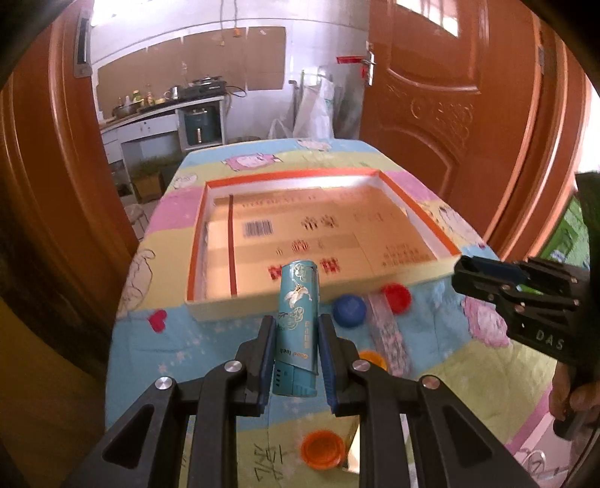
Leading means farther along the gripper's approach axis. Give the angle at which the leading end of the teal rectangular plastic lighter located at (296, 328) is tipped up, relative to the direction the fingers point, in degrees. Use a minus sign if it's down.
39
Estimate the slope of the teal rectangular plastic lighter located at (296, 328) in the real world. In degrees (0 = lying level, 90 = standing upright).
9 deg.
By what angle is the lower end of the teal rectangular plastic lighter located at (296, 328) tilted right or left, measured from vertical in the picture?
Left by 3 deg.
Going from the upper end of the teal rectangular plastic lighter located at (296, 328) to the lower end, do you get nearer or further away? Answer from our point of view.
Nearer.
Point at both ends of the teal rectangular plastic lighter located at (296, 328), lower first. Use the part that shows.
(292, 396) and (300, 260)
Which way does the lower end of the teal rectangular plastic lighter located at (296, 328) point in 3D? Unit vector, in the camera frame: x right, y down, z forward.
x=-0.05, y=0.76, z=-0.65
